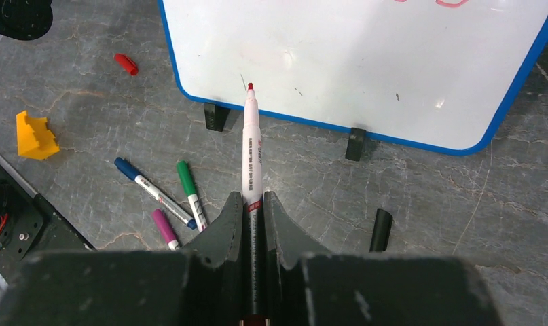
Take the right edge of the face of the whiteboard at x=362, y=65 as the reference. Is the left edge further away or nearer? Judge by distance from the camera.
Further away.
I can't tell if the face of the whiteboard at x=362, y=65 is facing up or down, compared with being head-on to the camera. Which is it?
Down.
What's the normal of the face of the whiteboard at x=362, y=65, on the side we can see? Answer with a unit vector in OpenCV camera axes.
x=-0.41, y=0.59, z=-0.69
